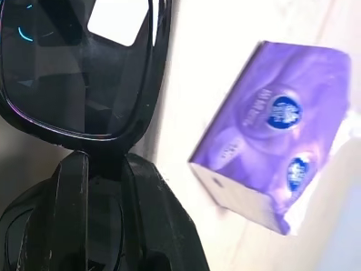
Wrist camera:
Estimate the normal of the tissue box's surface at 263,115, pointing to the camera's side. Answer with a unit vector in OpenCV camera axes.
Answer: (-0.29, -0.45, -0.84)
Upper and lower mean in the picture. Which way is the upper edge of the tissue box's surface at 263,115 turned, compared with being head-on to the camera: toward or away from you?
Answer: Away
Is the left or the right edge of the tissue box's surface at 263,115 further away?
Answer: Left
